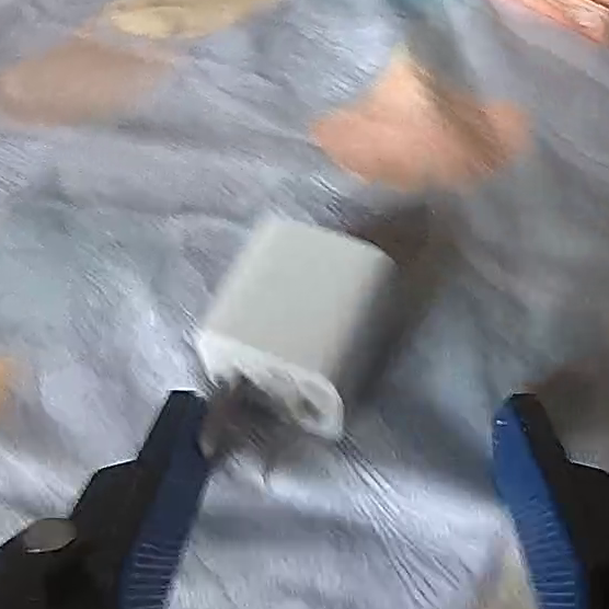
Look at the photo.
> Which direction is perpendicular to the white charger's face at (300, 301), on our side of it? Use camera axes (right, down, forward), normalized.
x=-0.06, y=-0.49, z=-0.87
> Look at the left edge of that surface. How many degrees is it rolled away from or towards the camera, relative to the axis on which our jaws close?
Away by 1 degree.
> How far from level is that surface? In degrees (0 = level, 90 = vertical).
2 degrees.
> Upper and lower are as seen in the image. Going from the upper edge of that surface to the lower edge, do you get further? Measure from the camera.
No.
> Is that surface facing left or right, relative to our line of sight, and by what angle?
Left by 5 degrees.
